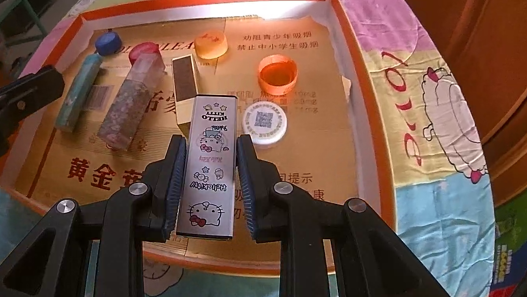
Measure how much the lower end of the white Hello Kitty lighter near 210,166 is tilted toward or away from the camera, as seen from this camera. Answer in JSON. {"direction": "toward", "degrees": 20}
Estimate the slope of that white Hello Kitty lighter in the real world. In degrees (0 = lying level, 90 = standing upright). 2°
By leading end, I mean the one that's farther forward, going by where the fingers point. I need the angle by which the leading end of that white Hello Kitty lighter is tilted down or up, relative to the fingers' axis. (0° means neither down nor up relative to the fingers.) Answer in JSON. {"direction": "up", "degrees": 36}
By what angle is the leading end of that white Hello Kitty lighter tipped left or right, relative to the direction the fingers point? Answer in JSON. {"direction": "right", "degrees": 4}
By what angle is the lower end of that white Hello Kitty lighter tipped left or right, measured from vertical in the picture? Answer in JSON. {"direction": "left", "degrees": 4}
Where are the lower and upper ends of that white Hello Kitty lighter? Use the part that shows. 205,238 and 215,94
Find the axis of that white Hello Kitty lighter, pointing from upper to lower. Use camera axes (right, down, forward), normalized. (0.05, 0.92, -0.39)
